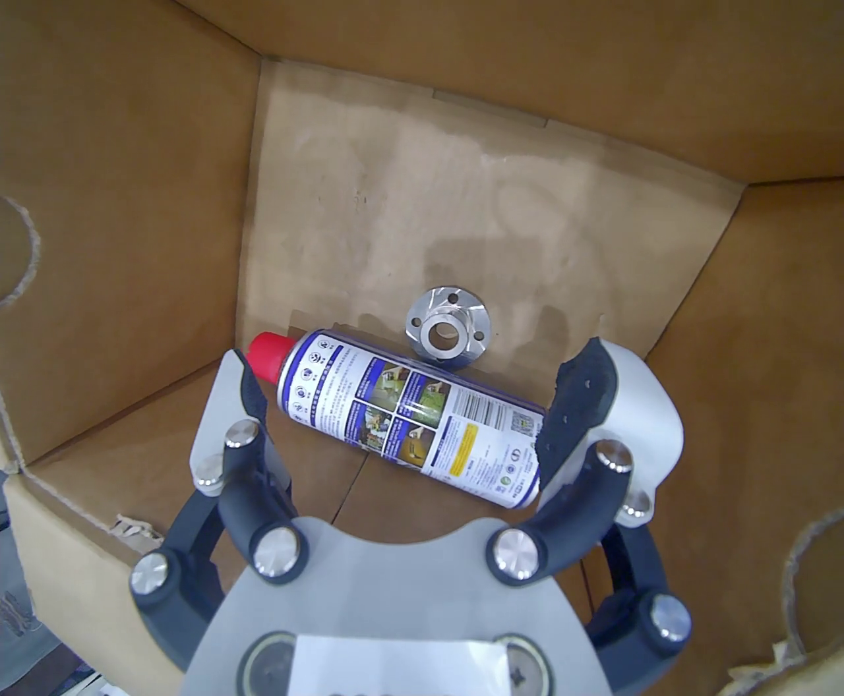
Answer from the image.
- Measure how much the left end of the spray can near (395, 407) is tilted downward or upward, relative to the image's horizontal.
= Upward by 23°
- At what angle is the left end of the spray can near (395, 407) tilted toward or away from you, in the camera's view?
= Away from me by 7°
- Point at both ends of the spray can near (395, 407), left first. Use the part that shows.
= (250, 345) and (545, 468)
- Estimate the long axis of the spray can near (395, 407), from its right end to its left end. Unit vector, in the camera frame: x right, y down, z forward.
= (-0.93, -0.36, 0.08)
